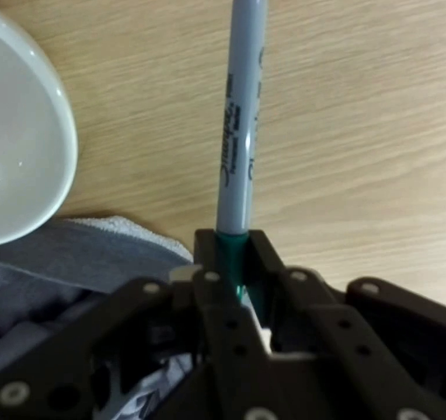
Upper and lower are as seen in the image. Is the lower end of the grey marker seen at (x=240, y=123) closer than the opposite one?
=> no
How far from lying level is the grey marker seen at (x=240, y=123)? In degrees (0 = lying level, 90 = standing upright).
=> 17°
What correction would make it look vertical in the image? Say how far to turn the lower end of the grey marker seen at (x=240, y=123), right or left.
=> turn it right by 5°
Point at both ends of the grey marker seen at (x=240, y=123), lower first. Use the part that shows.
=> (x=231, y=234) and (x=252, y=0)
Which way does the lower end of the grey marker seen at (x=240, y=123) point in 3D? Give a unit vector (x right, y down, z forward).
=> [-0.07, 0.94, 0.34]
